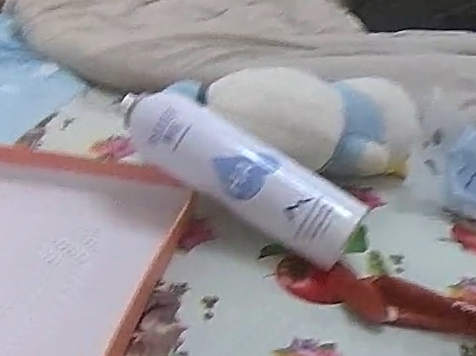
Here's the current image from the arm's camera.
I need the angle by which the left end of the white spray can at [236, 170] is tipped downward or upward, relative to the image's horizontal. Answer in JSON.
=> {"direction": "up", "degrees": 32}
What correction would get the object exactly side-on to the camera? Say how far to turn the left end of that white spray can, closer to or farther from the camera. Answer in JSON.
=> {"turn": "closer", "degrees": 15}
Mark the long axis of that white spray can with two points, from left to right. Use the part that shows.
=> [124, 100] and [349, 243]
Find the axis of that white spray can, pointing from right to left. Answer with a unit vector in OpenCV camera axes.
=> x=-0.81, y=-0.53, z=0.25
